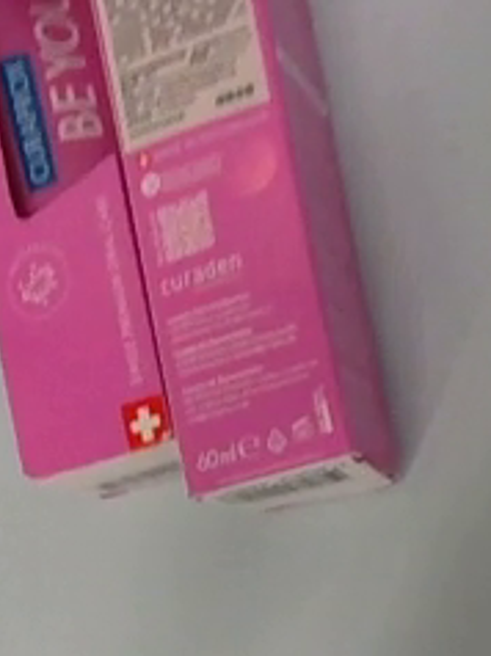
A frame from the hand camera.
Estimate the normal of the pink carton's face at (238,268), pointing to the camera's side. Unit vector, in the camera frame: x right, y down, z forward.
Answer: x=-0.40, y=-0.25, z=-0.88
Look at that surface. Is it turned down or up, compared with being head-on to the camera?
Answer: up
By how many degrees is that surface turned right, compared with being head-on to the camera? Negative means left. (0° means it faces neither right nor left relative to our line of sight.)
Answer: -25
